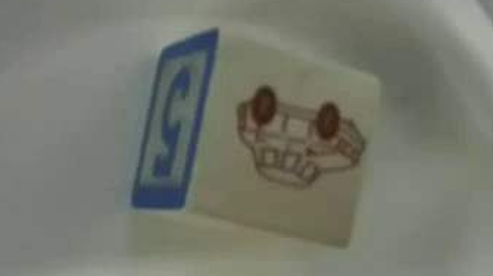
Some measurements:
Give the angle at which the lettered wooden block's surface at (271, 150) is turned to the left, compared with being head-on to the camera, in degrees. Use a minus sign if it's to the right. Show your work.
Normal (right, down, forward): (0.24, -0.06, -0.97)
Result: -15
